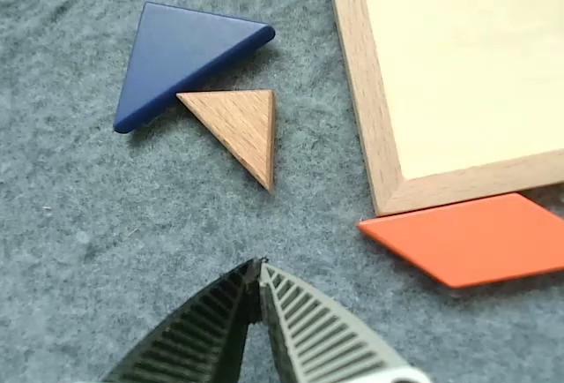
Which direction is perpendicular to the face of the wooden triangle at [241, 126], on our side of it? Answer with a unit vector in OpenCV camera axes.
[-0.14, -0.16, -0.98]
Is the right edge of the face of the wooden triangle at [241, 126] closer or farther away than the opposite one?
Closer.
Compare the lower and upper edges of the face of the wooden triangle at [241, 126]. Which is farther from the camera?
The upper edge.
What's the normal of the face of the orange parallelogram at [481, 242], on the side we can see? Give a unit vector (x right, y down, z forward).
[-0.15, -0.15, -0.98]
